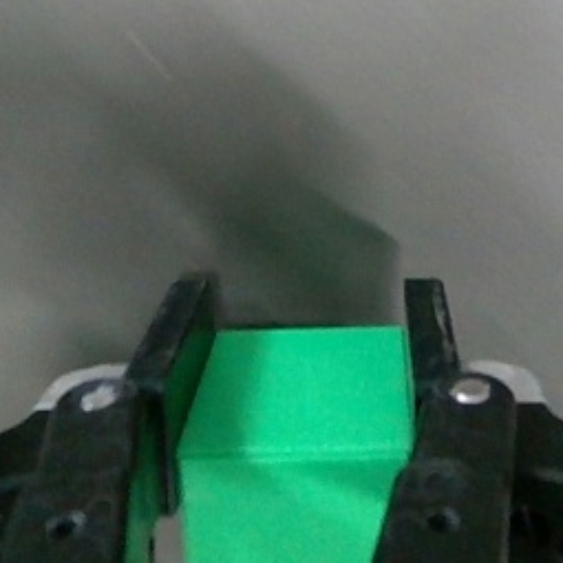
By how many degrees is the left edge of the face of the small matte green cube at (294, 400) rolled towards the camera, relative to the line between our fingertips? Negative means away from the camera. 0
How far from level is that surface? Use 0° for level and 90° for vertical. 83 degrees
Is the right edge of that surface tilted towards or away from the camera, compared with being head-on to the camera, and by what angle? 5 degrees towards
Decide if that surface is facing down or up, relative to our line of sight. up
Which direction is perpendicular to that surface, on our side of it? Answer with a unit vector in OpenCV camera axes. [-0.07, -0.80, -0.59]
